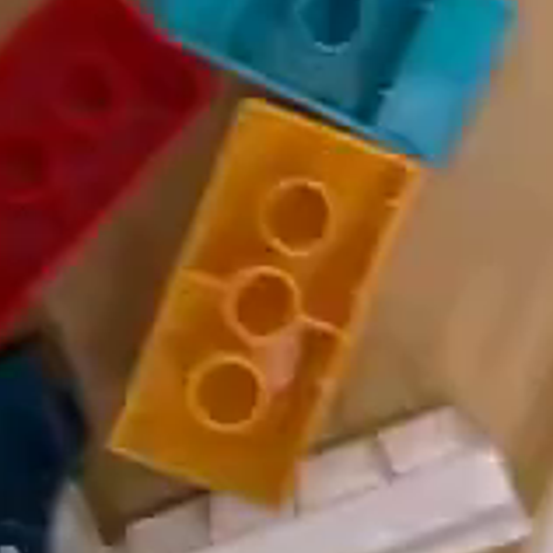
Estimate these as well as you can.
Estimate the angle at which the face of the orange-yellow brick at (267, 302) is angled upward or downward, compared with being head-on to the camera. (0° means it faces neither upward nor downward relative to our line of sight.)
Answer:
11 deg down
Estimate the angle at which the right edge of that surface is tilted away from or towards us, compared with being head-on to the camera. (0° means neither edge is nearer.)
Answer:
0 deg
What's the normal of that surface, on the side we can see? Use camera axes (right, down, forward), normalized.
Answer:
x=0.01, y=0.18, z=-0.98
